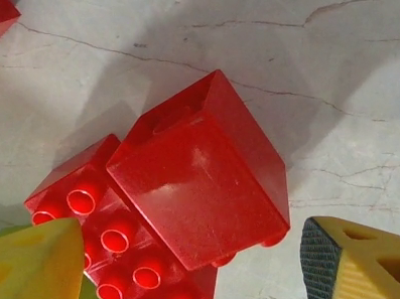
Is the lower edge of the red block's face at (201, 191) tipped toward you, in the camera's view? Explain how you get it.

Normal (right, down, forward): (-0.13, 0.49, -0.86)
Result: No

